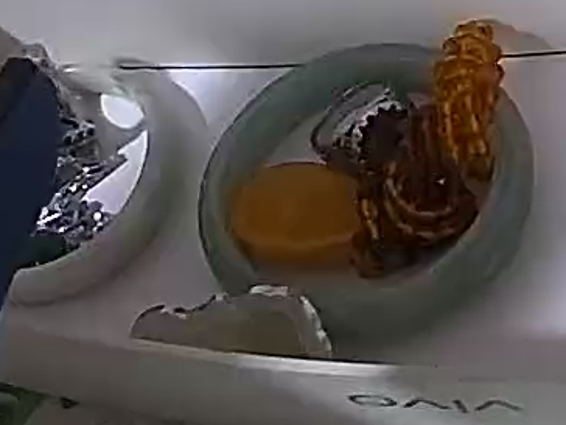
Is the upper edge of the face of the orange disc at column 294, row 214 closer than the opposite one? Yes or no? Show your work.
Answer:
Normal (right, down, forward): [-0.33, -0.49, -0.81]
Result: no
